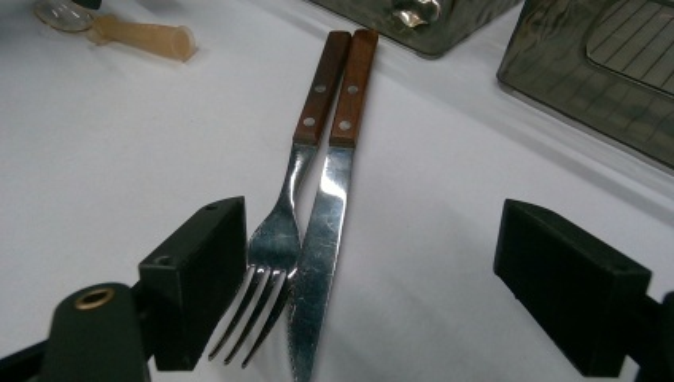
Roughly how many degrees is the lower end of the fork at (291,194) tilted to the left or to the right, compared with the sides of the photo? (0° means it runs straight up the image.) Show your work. Ends: lower (243,367); upper (338,29)
Result: To the left by 16 degrees.
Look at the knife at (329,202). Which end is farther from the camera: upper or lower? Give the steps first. Ends: upper (365,29); lower (292,380)
Axis, lower to upper (right, down, forward): (0.17, -0.84, 0.52)
Result: The upper end.
